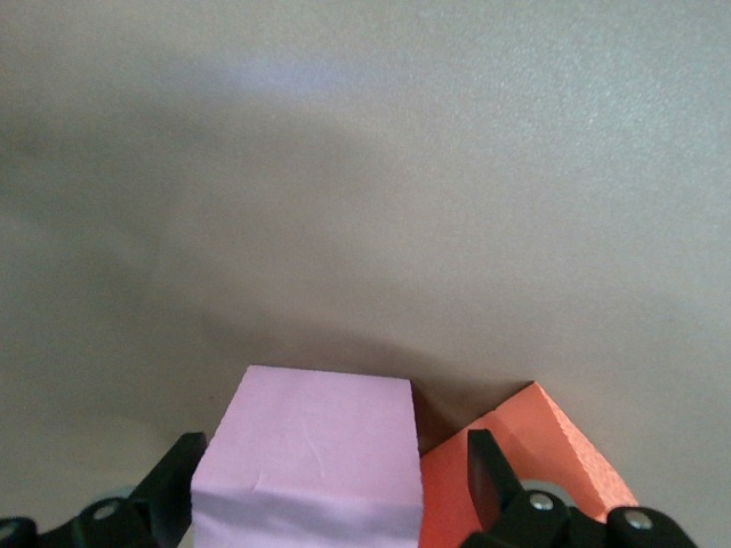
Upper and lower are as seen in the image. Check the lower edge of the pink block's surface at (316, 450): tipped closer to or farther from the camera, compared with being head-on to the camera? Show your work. Normal (right, down, forward): [0.06, -0.93, -0.37]
Result: Closer to the camera.
